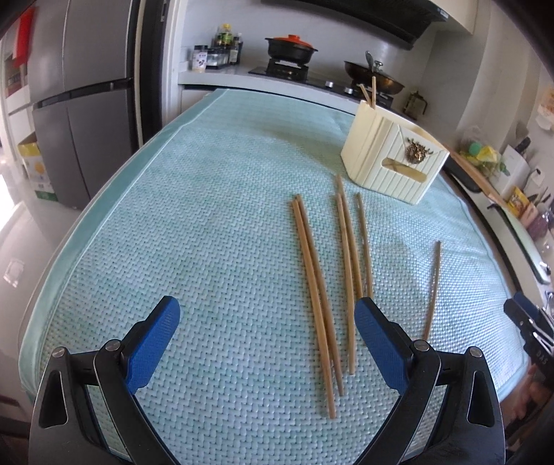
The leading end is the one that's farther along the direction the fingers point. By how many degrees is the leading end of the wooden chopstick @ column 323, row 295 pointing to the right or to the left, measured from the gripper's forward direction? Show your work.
Ends: upper column 298, row 194; lower column 341, row 395
Axis, lower to upper (right, down, forward): (-0.10, -0.73, 0.67)
Fingers: (-0.06, -0.25, 0.97)
Result: 4 degrees left
